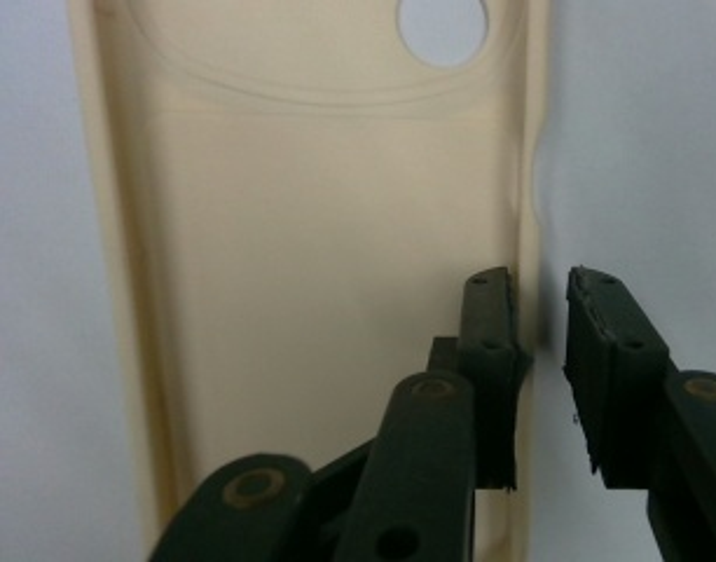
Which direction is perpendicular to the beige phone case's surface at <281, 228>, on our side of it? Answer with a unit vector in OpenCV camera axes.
(-0.13, 0.21, -0.97)

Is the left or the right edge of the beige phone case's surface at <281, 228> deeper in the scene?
left

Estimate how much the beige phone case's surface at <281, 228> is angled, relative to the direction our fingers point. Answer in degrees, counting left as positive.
-7

